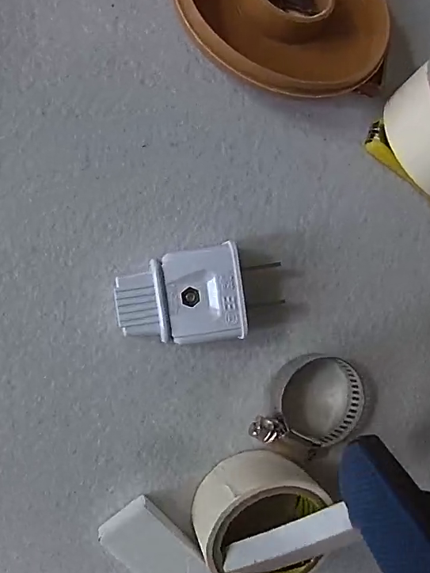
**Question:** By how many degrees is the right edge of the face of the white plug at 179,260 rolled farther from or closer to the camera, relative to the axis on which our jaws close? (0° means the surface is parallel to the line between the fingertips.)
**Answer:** Closer by 5 degrees

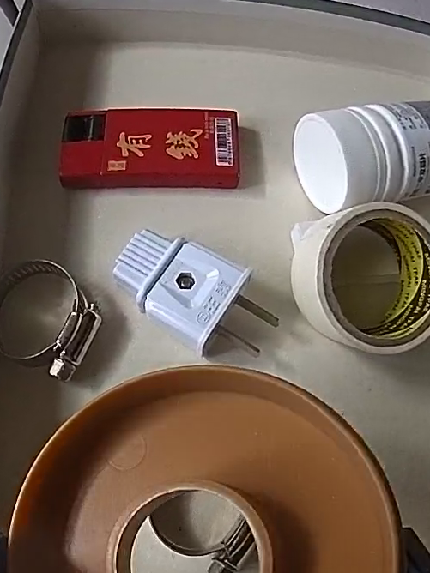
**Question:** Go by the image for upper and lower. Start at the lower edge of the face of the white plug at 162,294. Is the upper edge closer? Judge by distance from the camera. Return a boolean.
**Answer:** False

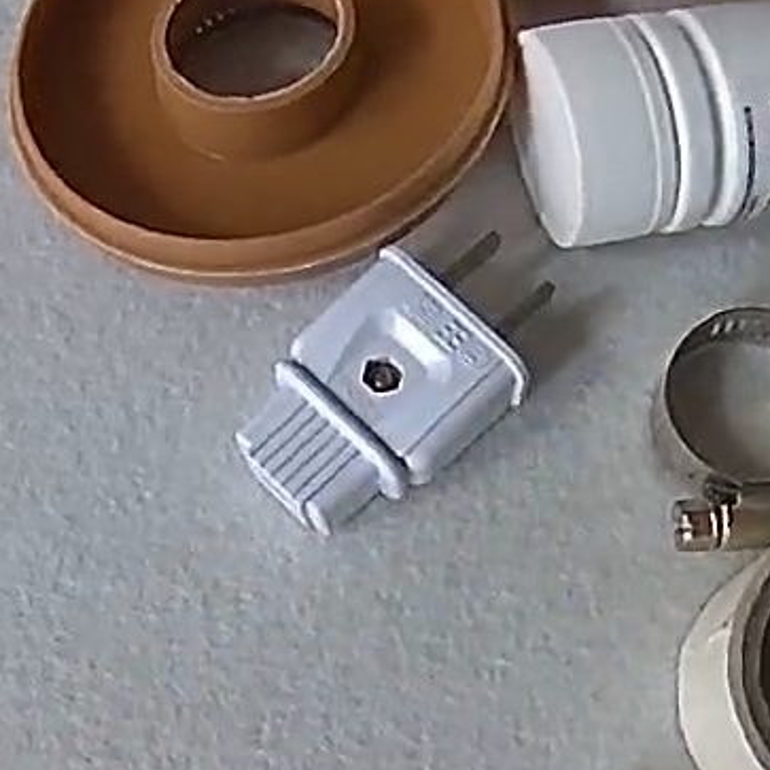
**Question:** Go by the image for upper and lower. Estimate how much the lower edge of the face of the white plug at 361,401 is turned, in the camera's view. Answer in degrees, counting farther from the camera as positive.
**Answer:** -16

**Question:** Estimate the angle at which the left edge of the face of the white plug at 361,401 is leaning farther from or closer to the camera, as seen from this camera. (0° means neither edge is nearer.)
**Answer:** Farther by 6 degrees

